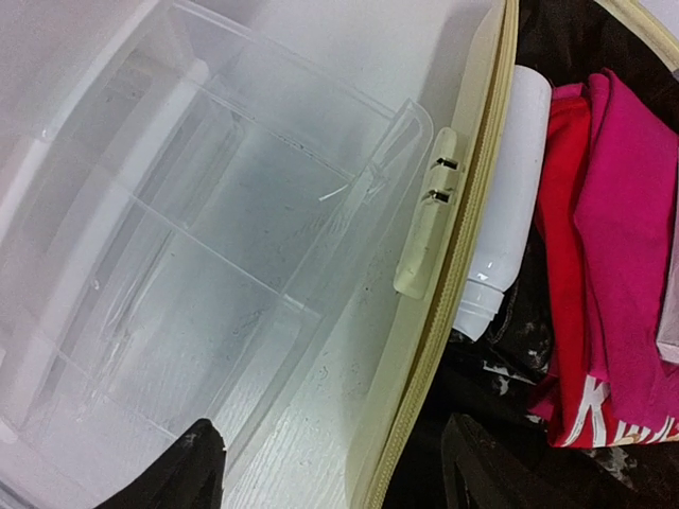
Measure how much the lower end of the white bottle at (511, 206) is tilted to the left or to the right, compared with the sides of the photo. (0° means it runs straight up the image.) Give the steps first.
Ends: lower (471, 339); upper (536, 69)
Result: to the left by 13°
